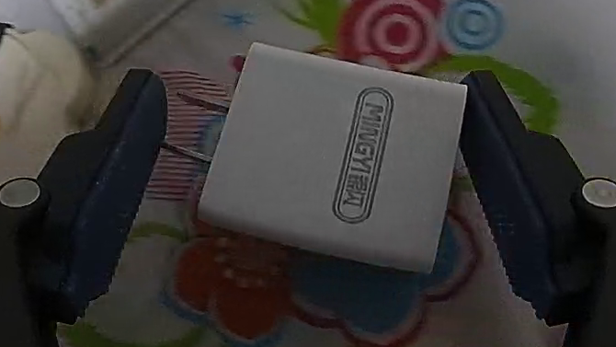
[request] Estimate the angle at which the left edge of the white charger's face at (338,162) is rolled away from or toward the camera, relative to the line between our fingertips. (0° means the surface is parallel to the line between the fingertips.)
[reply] 4 degrees away
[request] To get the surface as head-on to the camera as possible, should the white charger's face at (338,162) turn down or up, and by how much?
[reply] Turn it 14 degrees down
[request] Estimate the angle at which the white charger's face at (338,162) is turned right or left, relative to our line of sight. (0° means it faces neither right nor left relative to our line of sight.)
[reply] 1 degree left
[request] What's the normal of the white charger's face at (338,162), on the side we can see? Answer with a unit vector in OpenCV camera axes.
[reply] [-0.07, -0.22, -0.97]
